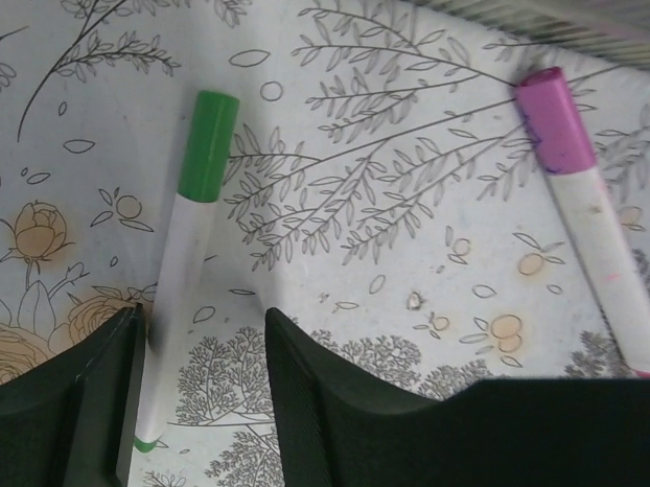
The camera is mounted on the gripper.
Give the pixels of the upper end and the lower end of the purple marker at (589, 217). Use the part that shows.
(539, 71) and (646, 376)
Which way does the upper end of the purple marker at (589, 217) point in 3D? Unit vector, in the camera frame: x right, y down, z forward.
[-0.45, -0.79, -0.42]
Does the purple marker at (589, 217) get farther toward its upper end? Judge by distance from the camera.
No.
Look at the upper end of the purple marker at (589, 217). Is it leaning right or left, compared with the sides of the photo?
Left.
